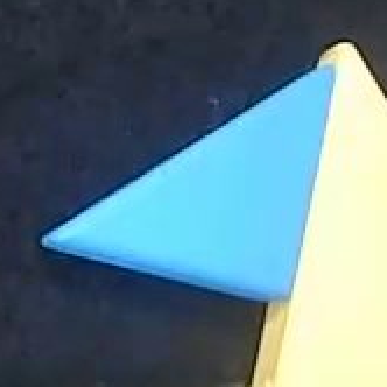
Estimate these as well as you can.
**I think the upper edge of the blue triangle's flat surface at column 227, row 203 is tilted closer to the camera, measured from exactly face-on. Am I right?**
no

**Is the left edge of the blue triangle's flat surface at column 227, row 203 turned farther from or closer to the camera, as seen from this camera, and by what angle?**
closer by 24°

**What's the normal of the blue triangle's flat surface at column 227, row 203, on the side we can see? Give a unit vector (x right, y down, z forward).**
[0.38, -0.15, -0.91]

